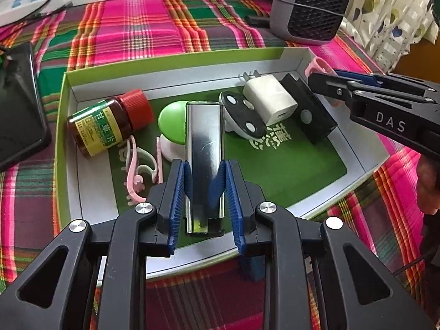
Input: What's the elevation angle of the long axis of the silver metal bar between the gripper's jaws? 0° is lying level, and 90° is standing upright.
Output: 25 degrees
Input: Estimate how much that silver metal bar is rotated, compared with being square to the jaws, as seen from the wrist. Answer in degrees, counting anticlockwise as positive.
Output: -1
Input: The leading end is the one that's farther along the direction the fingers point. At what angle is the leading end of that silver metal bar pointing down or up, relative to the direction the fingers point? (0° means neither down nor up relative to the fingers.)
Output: up by 60 degrees
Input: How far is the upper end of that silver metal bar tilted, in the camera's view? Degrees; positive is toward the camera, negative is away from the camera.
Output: 2
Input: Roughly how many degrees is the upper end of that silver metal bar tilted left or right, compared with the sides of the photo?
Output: right by 1 degree
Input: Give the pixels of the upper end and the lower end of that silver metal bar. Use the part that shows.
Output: x=206, y=102 and x=204, y=236
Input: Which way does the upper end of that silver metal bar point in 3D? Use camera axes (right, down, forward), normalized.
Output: (0.01, -1.00, 0.00)
